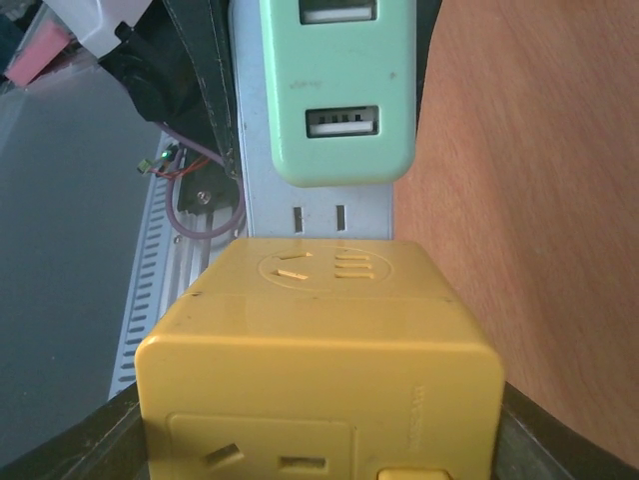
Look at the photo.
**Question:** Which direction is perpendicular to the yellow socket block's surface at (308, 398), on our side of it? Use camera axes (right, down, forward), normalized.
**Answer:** (-0.02, 0.26, -0.96)

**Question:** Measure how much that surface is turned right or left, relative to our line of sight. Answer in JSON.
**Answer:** {"direction": "left", "degrees": 4}

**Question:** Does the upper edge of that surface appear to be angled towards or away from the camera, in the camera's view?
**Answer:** towards

